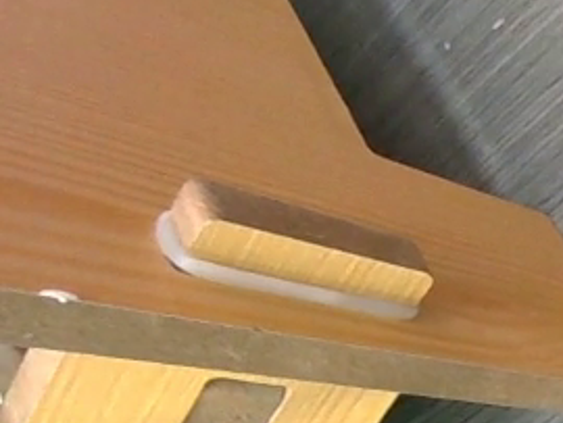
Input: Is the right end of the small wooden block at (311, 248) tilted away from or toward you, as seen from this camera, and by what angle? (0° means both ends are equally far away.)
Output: Away by 27°
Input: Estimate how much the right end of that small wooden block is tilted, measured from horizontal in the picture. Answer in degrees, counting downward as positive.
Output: 14
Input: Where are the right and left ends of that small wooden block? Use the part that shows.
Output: (433, 279) and (170, 212)
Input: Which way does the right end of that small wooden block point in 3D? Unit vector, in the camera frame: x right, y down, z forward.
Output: x=0.88, y=0.22, z=0.42
